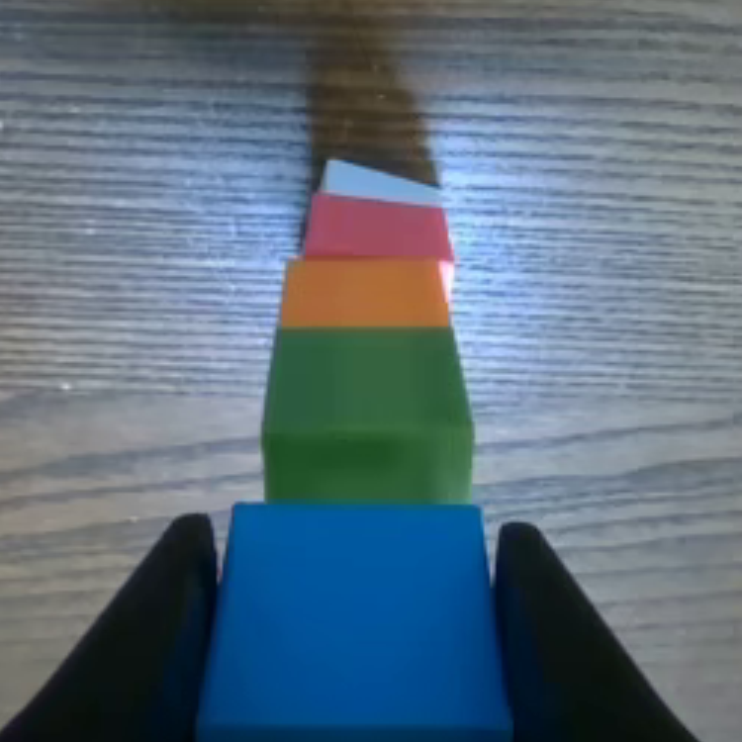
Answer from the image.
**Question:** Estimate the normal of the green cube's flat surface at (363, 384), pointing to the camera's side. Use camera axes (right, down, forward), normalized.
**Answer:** x=-0.01, y=-0.81, z=-0.59

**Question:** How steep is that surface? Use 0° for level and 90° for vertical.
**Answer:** 83°

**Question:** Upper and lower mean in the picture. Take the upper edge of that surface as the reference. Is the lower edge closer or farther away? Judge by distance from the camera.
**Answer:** closer

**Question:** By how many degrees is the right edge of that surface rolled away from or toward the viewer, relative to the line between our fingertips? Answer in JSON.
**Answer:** {"direction": "toward", "degrees": 2}

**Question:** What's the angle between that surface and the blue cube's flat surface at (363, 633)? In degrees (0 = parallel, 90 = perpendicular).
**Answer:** 4°

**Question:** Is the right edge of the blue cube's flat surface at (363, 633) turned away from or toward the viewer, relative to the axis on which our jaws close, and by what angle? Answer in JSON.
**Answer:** {"direction": "toward", "degrees": 1}

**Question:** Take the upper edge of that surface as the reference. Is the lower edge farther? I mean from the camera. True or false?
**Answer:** false

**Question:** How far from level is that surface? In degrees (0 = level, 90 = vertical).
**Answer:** 79°

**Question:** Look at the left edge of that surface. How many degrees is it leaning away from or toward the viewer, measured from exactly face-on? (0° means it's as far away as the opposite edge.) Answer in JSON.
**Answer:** {"direction": "toward", "degrees": 1}

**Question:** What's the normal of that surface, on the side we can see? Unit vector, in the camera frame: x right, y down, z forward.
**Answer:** x=0.02, y=-0.77, z=-0.64

